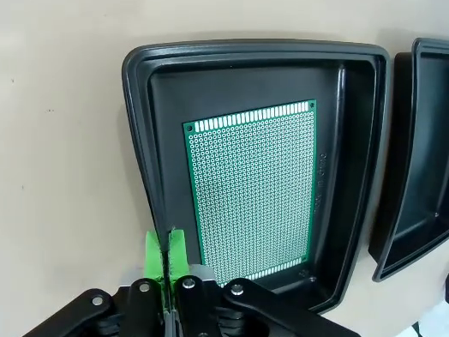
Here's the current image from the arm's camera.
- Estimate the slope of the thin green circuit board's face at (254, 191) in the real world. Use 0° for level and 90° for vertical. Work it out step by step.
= Normal (right, down, forward): [0.36, 0.37, -0.86]
Up: [0.35, 0.37, -0.86]
Result: 1°
